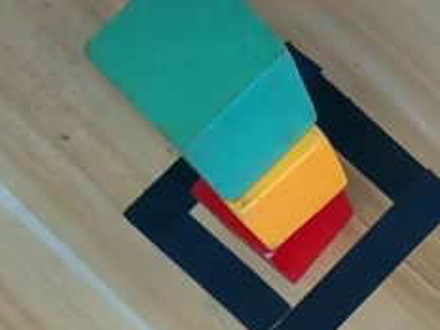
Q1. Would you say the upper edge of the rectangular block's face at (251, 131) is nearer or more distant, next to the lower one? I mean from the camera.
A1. Nearer.

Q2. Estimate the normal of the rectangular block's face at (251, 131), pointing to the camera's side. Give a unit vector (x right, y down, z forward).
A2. x=0.58, y=0.60, z=-0.56

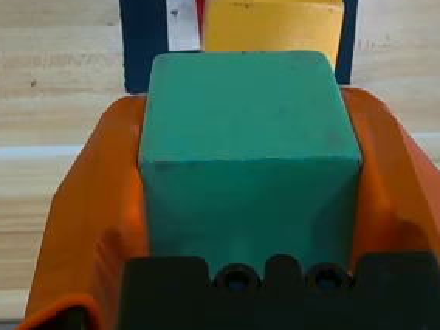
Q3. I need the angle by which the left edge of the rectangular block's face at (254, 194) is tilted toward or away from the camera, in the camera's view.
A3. Toward the camera by 5°.

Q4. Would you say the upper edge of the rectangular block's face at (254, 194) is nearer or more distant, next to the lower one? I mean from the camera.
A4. Nearer.

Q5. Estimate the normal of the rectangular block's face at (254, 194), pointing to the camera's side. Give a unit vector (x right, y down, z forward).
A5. x=0.02, y=0.60, z=-0.80

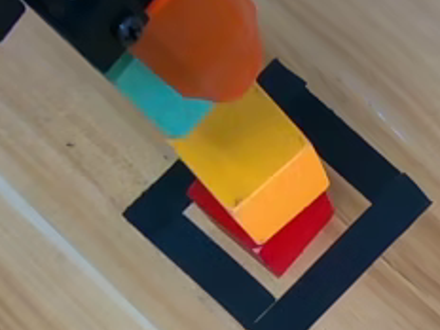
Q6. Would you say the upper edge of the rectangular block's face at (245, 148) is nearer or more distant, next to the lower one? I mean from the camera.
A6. More distant.

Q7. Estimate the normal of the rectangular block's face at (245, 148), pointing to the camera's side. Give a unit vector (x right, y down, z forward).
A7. x=-0.25, y=-0.39, z=-0.89

